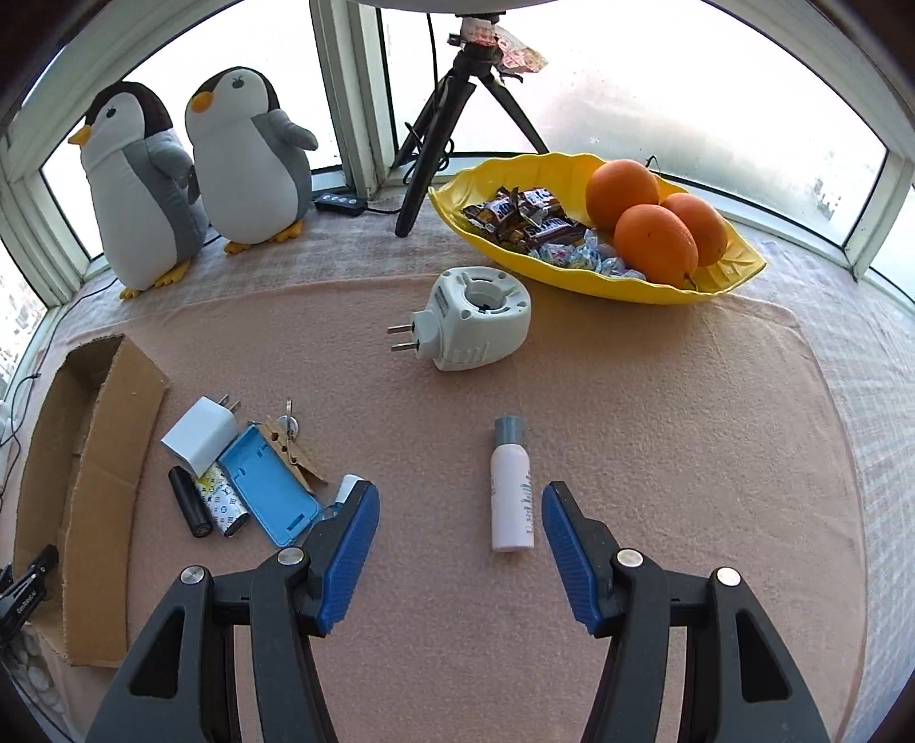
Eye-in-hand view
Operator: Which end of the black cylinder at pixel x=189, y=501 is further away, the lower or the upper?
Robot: the upper end
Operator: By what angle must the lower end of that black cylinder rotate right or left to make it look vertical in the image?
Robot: turn it left by 24 degrees
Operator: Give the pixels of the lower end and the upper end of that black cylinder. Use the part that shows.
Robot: x=206, y=536 and x=175, y=465
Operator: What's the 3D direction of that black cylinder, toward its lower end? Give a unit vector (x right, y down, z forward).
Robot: [0.71, 0.59, -0.39]
